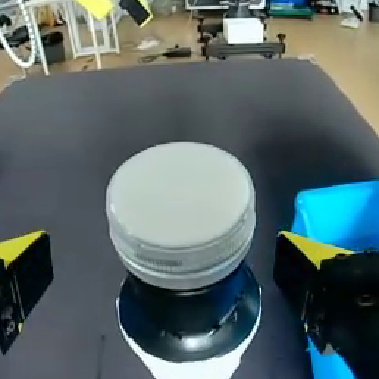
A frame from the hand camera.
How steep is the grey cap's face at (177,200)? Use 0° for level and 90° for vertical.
5 deg
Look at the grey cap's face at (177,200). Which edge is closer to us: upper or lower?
Lower
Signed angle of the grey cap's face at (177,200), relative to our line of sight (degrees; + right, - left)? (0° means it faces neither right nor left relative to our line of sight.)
-6
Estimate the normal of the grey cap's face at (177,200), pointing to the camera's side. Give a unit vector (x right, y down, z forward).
(-0.05, -0.63, -0.77)
